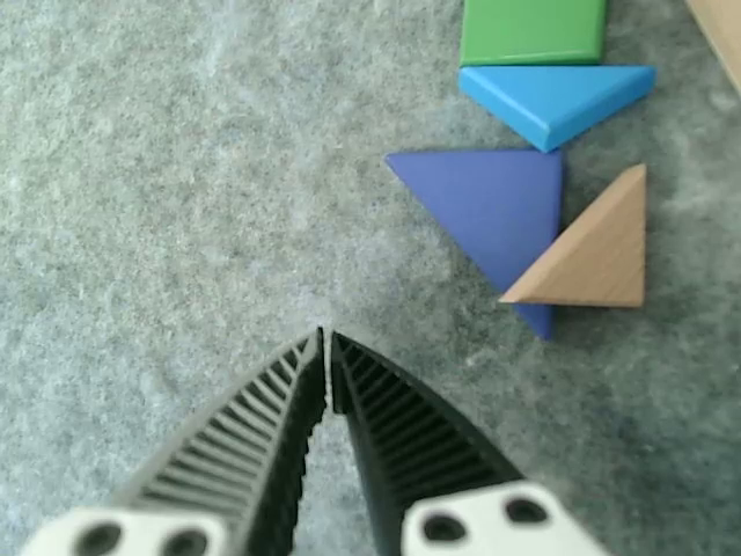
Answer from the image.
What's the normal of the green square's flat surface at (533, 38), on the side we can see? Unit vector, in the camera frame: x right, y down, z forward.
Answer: x=-0.26, y=-0.02, z=-0.96
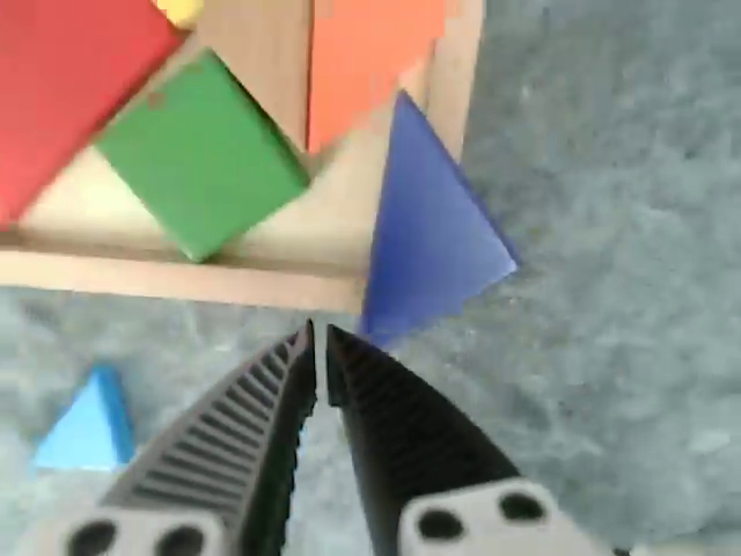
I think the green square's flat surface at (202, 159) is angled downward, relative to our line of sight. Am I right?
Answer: Yes.
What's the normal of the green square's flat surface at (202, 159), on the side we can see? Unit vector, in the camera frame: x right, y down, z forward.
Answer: x=-0.01, y=0.42, z=-0.91
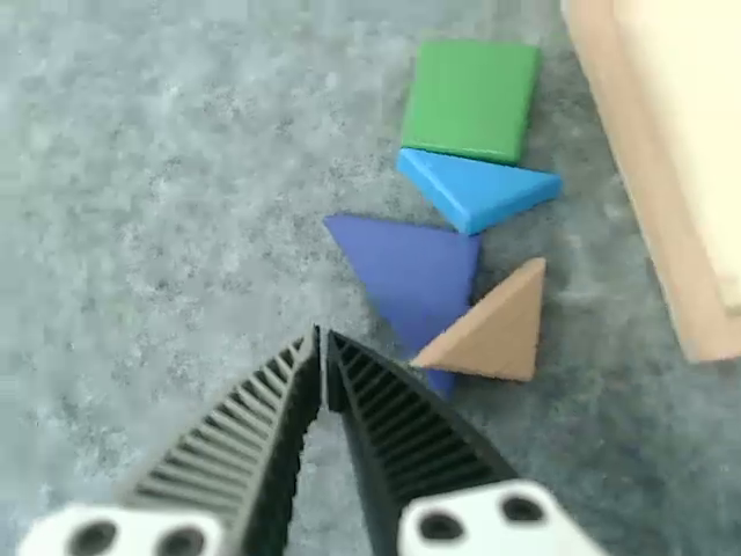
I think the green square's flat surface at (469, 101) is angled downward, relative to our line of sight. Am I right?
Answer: No.
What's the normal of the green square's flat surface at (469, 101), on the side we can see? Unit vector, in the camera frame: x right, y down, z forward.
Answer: x=-0.11, y=-0.15, z=-0.98
